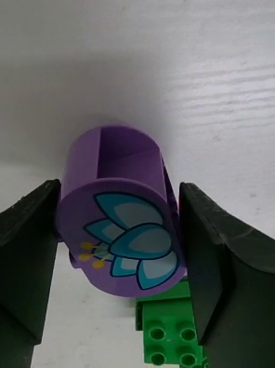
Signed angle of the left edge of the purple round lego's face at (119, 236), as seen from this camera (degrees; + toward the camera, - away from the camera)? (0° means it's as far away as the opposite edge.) -6
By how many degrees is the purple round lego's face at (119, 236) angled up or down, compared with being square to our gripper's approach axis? Up by 18 degrees.
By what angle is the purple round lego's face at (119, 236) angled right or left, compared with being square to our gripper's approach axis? Left by 2 degrees.
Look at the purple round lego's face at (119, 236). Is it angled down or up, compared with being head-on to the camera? Down.
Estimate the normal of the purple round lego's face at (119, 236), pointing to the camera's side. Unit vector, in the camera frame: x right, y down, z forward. (-0.03, 0.62, -0.78)
